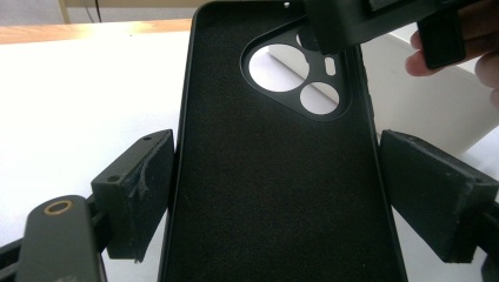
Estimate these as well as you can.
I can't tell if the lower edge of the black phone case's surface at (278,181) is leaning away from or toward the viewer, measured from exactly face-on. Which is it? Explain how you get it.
Normal (right, down, forward): (-0.03, -0.45, -0.89)
Result: toward the viewer

